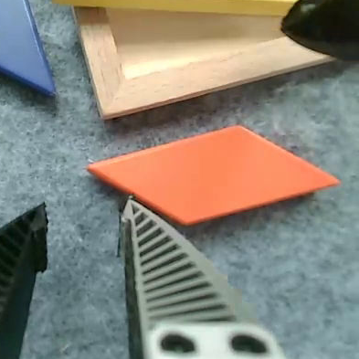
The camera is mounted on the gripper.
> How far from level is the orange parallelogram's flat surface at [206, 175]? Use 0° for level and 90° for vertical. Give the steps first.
Normal (right, down, forward): (0.24, -0.07, -0.97)
Up: (0.23, -0.02, -0.97)
Result: 3°
